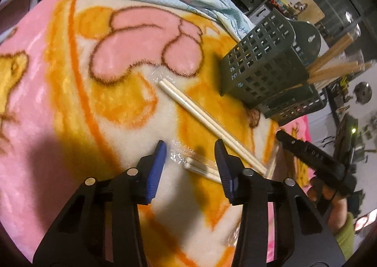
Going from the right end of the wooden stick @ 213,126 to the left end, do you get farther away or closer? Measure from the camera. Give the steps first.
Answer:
Ends: left 160,80; right 266,172
Axis, right to left (right, down, forward): [-0.75, -0.60, -0.29]
Result: Closer.
